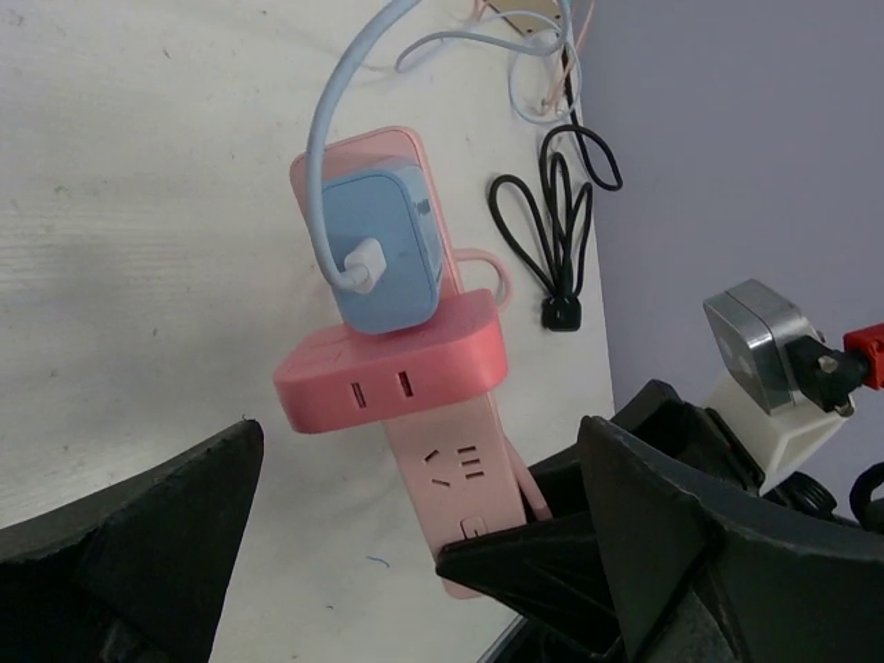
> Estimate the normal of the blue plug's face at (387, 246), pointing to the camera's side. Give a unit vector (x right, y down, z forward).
(-0.08, 0.29, -0.95)
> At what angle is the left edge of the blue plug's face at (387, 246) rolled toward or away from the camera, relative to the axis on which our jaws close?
away by 5°
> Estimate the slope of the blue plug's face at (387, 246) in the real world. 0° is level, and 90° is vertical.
59°
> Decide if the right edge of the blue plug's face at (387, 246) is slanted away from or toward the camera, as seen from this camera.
toward
